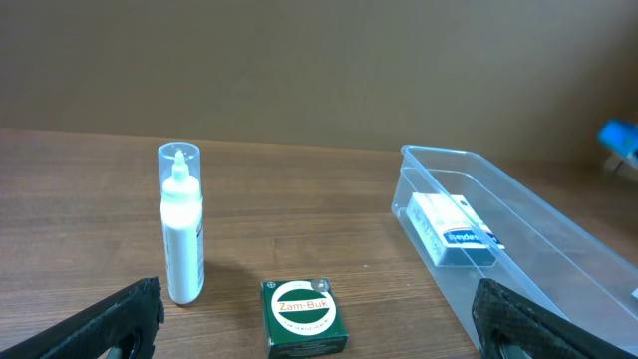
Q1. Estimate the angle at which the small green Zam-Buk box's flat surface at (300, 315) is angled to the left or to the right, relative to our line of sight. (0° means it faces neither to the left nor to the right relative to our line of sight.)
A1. 10° right

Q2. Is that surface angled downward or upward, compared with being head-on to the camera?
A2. up

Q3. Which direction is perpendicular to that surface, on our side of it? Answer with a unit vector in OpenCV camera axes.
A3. x=0.18, y=-0.84, z=-0.50

